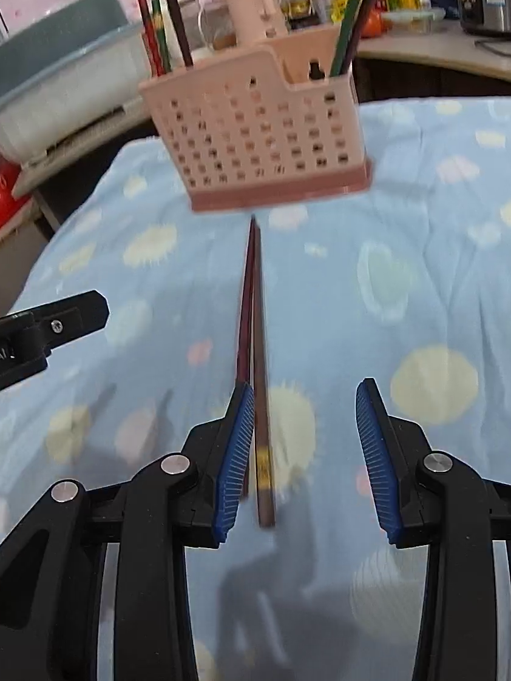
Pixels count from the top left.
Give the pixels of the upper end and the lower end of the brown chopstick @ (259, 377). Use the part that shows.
(257, 224) and (267, 527)
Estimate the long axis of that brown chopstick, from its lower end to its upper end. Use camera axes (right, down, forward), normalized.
x=-0.01, y=-0.74, z=0.67
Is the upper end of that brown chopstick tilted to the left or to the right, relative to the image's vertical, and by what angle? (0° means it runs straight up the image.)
2° to the left
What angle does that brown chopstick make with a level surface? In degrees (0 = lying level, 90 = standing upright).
4°
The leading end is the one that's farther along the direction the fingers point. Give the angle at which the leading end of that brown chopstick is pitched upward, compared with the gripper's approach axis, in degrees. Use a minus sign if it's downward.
27
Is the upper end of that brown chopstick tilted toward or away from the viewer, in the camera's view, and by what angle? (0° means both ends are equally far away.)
44° away from the viewer
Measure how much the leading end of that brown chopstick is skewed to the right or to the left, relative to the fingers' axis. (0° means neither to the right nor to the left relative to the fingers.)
7° to the left
